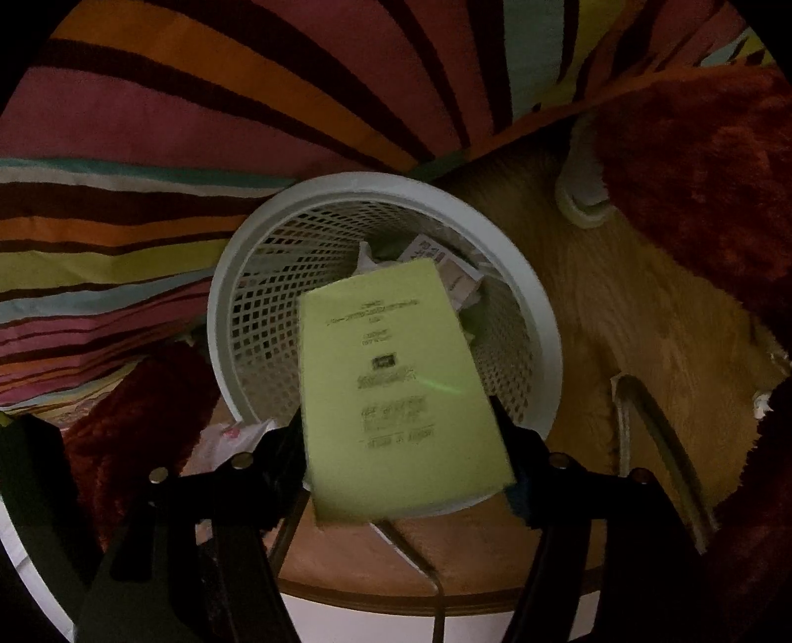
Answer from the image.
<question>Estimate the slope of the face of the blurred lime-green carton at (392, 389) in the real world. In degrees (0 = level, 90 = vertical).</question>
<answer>49 degrees</answer>
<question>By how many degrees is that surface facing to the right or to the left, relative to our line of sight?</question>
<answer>left by 7 degrees</answer>
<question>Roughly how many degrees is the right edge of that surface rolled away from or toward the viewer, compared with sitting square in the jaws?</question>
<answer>toward by 6 degrees</answer>
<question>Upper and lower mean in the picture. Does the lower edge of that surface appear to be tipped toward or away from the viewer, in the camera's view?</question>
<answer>toward</answer>
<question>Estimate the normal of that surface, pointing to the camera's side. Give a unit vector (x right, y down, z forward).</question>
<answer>(-0.11, -0.56, -0.82)</answer>
